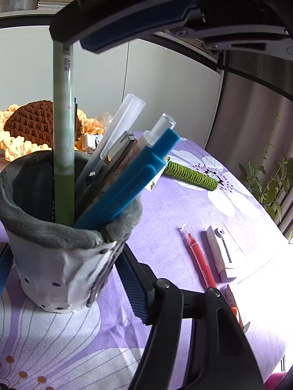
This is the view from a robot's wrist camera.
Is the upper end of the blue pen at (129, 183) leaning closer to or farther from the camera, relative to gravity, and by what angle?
7° farther
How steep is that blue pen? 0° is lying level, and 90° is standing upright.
64°
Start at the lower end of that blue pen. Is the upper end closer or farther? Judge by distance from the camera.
Closer
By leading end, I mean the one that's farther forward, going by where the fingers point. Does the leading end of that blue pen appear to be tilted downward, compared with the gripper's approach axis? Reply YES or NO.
YES
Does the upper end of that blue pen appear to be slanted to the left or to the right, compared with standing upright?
Right
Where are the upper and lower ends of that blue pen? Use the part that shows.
(175, 132) and (80, 232)
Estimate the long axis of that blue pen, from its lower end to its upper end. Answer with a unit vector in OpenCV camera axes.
x=0.69, y=-0.63, z=-0.35
